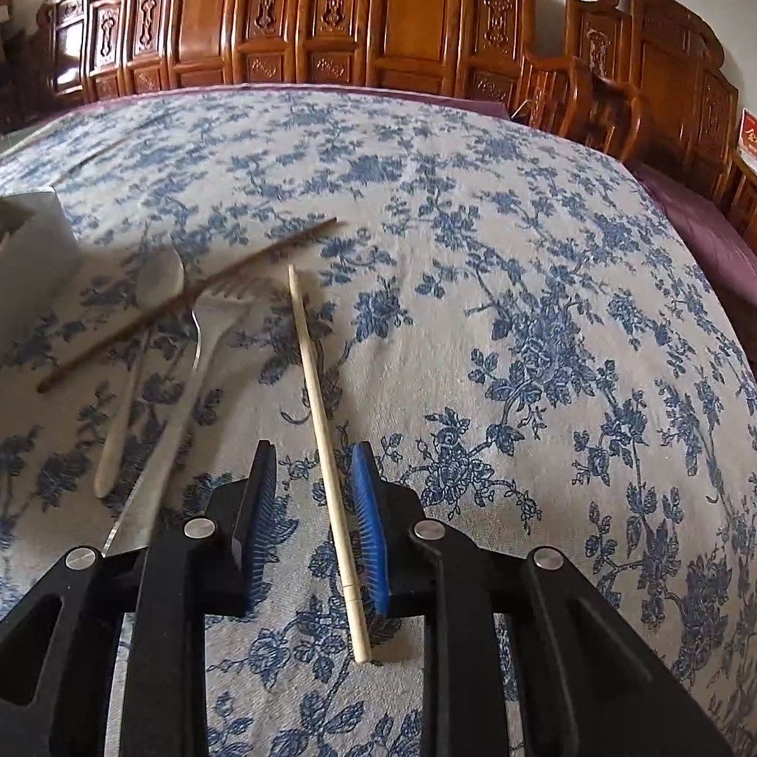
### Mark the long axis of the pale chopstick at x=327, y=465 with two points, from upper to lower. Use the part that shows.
x=290, y=265 and x=365, y=662

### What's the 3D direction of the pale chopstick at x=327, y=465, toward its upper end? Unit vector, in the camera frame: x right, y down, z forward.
(-0.25, -0.80, 0.54)

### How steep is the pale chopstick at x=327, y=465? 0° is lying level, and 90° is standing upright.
0 degrees

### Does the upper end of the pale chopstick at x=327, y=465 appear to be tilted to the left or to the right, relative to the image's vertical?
left

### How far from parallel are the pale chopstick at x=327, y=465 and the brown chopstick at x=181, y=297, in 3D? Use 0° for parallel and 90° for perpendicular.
58 degrees

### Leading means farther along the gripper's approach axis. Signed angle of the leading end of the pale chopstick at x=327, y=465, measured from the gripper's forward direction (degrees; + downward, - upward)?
-36

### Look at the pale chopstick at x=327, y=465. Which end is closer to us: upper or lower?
lower

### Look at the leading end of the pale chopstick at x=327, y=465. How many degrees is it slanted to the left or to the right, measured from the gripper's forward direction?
11 degrees left

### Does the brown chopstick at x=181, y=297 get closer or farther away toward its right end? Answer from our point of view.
farther away

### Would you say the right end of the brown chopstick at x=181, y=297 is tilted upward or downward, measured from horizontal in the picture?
up

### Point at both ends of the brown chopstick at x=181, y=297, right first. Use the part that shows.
x=336, y=218 and x=36, y=389

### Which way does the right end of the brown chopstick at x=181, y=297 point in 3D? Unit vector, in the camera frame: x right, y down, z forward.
(0.68, -0.54, 0.49)

